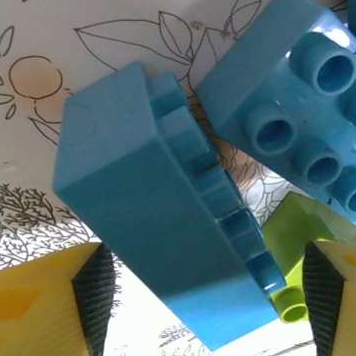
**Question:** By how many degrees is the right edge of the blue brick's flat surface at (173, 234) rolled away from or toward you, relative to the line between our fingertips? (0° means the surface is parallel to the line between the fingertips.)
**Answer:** 12 deg away from me

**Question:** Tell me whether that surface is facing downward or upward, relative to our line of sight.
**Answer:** downward

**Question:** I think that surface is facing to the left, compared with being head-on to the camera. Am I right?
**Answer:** no

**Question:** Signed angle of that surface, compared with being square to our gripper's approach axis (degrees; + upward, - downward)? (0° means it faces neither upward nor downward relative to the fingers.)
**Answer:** -6

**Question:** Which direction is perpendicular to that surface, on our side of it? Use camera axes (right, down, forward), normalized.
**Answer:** [0.16, 0.64, -0.75]

